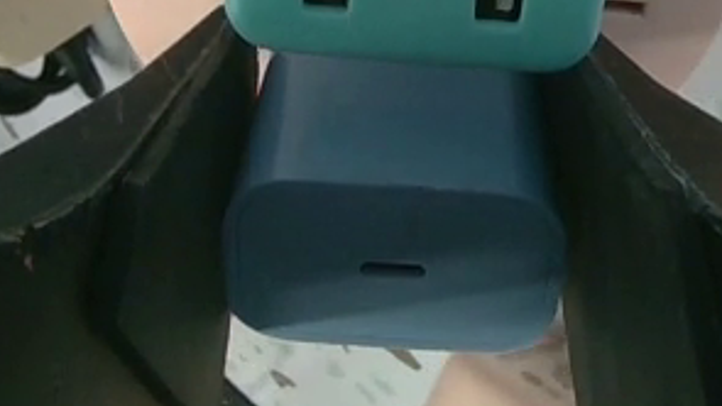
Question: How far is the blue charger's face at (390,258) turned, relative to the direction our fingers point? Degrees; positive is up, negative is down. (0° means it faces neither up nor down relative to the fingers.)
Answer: 25

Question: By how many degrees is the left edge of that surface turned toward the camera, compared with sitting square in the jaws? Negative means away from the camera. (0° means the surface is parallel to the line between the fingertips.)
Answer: 0

